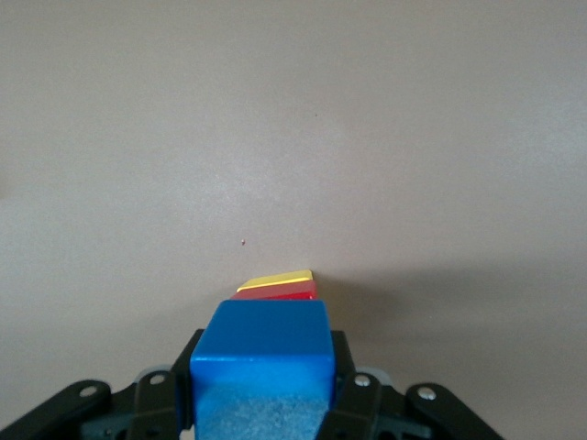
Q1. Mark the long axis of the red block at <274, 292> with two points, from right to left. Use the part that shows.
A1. <316, 289> and <231, 295>

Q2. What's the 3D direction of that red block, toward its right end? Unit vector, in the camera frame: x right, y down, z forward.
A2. (0.90, -0.15, -0.41)

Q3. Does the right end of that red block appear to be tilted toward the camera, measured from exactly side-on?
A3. yes

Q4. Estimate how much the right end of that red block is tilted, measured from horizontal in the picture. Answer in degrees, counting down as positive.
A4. -4

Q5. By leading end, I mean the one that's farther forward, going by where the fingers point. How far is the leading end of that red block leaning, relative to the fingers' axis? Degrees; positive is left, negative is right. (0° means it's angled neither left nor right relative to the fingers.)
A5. 67

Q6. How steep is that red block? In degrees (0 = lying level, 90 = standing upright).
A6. 20 degrees

